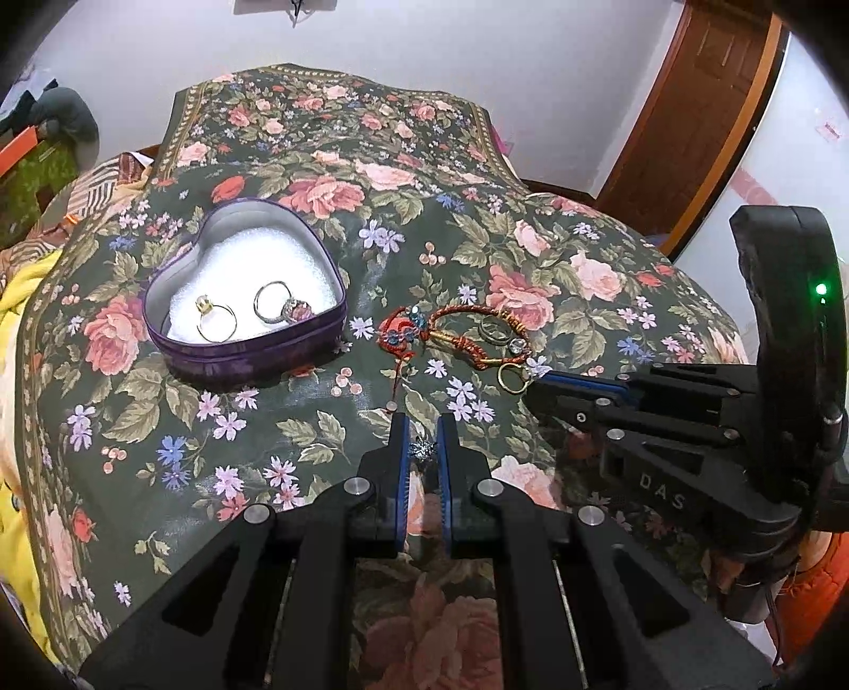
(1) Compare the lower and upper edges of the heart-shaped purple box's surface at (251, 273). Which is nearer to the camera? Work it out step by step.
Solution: Normal (right, down, forward): [0.20, -0.54, -0.82]
Result: Lower
